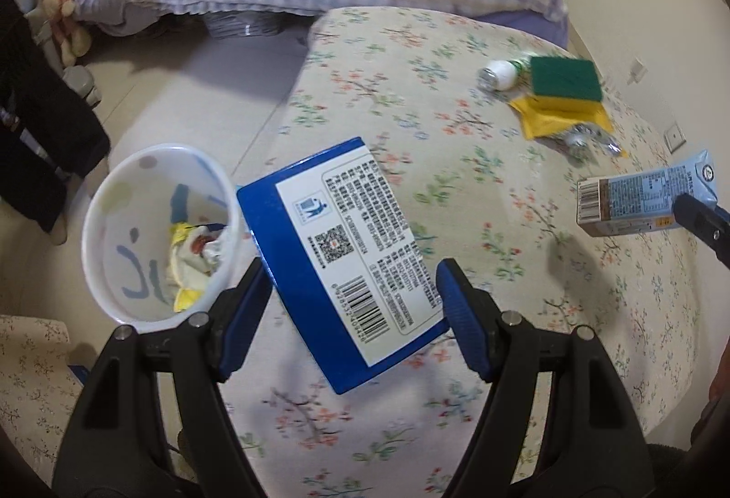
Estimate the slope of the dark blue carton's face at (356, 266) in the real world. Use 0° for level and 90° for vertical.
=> 15 degrees
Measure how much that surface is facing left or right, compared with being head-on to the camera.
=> 11 degrees right
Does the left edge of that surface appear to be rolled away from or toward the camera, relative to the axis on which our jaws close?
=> Toward
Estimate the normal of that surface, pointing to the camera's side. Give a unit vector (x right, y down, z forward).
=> x=0.22, y=-0.03, z=-0.98
